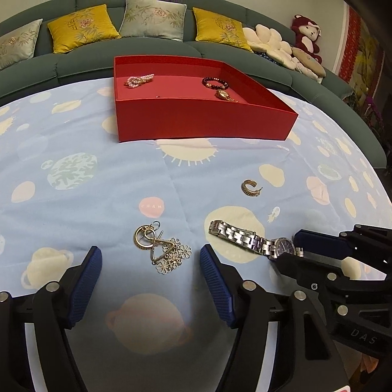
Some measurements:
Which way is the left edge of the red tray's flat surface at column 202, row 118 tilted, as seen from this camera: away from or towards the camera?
towards the camera
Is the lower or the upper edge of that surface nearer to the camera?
the upper edge
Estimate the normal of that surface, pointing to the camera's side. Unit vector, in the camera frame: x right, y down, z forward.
(0.29, 0.81, -0.51)
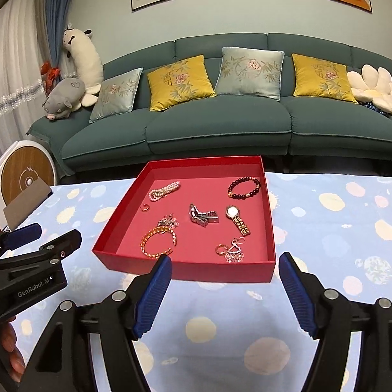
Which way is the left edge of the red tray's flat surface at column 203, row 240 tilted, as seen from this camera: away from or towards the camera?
away from the camera
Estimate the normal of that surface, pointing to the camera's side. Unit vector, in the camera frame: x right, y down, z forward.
(-0.17, -0.78, -0.61)
